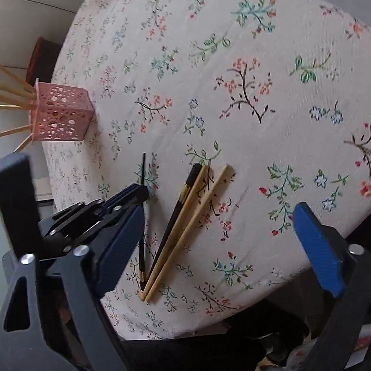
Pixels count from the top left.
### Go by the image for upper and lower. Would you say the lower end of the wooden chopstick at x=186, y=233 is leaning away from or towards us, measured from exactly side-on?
away from us

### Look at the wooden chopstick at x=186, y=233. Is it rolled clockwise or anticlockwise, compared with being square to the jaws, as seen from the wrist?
clockwise

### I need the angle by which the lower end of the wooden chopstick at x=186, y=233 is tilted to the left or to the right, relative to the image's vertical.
to the left by 31 deg

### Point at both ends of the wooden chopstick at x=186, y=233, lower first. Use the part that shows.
x=144, y=301 and x=227, y=164

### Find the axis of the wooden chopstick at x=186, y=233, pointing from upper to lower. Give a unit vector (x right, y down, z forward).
[-0.40, 0.77, 0.49]

